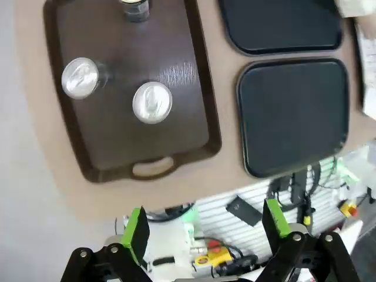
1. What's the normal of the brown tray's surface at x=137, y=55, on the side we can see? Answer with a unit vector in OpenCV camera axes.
x=0.16, y=0.31, z=-0.94
